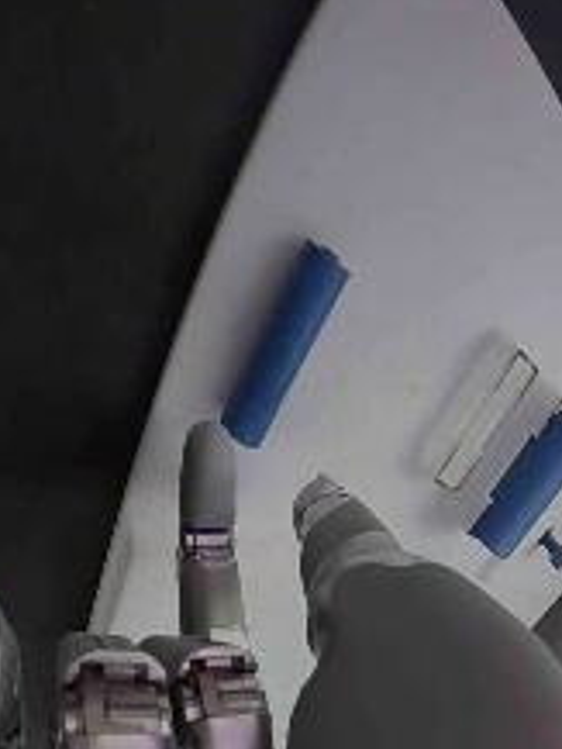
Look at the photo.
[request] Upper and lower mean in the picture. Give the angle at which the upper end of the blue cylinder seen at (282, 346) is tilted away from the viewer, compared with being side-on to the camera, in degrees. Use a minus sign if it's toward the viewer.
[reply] -13
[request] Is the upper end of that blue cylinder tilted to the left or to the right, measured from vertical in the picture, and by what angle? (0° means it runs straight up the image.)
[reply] 27 degrees right
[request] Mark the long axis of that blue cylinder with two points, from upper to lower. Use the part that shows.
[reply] (330, 253) and (237, 440)
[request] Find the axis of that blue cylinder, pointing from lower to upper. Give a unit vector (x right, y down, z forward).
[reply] x=0.51, y=-0.82, z=-0.25
